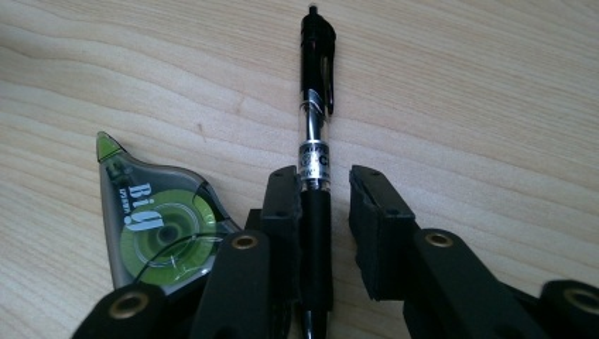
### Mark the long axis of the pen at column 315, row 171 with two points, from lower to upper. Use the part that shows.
column 317, row 338 and column 314, row 6

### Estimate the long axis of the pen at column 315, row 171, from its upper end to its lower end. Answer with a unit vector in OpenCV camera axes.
x=-0.01, y=0.92, z=-0.38

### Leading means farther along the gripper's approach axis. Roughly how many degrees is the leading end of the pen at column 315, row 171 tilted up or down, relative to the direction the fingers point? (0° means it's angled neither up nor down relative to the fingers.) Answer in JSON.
{"direction": "up", "degrees": 50}

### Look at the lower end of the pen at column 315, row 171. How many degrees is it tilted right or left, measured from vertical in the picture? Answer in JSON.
{"direction": "none", "degrees": 0}

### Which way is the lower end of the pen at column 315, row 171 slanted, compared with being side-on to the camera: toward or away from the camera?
Toward.

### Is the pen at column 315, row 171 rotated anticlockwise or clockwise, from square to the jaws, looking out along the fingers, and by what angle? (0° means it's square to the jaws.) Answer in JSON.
{"direction": "clockwise", "degrees": 1}

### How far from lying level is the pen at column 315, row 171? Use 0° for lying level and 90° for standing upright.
0 deg.

